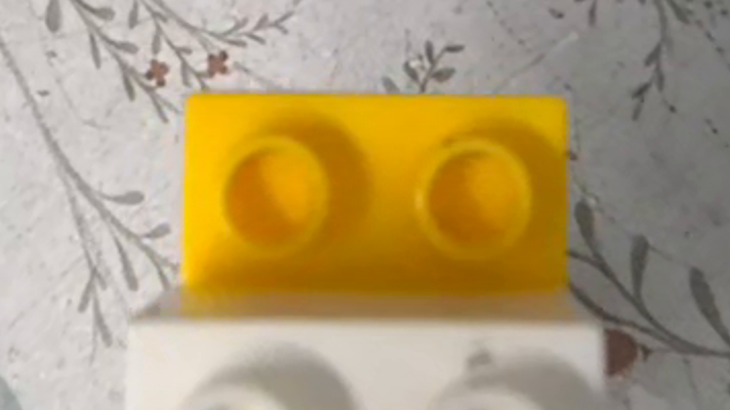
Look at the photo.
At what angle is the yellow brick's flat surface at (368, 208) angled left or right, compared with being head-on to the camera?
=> left by 2°
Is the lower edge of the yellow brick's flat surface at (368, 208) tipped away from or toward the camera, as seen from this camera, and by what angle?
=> away from the camera by 1°
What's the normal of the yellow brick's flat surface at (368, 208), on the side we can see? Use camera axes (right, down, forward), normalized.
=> [-0.04, 0.02, -1.00]
